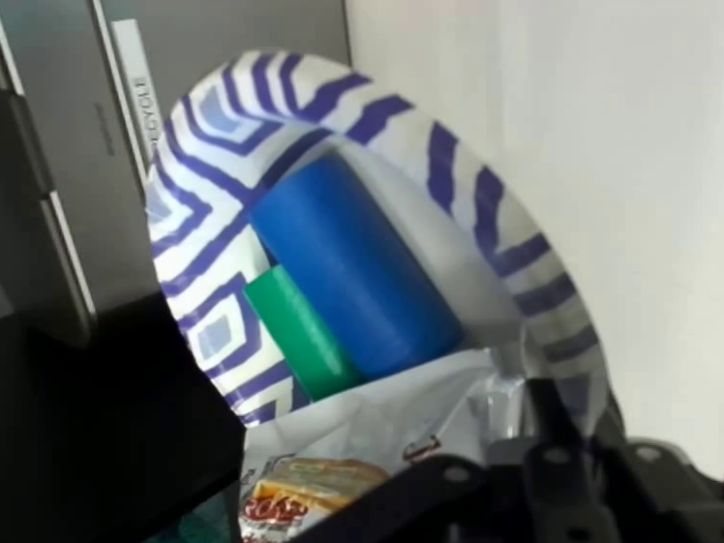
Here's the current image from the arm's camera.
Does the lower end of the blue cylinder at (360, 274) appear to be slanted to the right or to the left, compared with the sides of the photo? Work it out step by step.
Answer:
Ends: lower (428, 368); upper (287, 175)
Result: right
